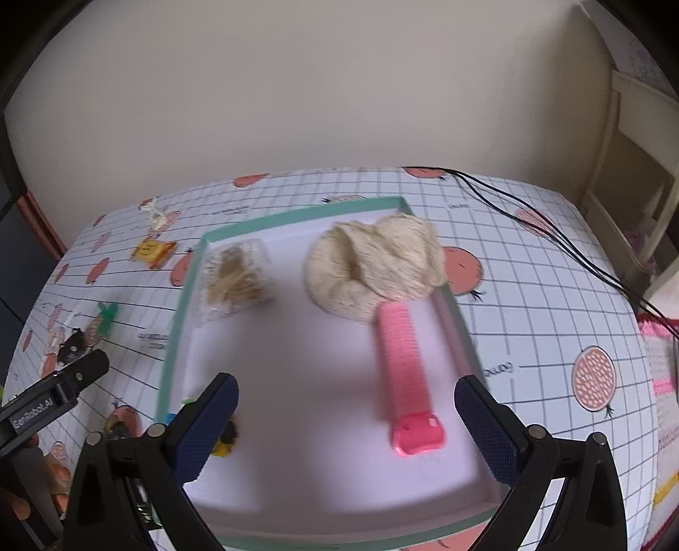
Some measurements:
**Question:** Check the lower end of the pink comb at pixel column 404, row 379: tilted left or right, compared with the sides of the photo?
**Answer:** right

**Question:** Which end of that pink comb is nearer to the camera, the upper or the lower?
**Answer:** lower

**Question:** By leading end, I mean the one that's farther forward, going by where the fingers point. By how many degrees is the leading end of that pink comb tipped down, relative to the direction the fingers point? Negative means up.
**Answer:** -36

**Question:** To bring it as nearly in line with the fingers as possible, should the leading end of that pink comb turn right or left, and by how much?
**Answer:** turn it right by 5°

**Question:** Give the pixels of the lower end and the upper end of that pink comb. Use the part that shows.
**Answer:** column 416, row 455 and column 389, row 302

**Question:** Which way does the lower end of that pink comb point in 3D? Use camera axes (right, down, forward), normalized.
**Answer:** x=0.05, y=0.72, z=-0.70

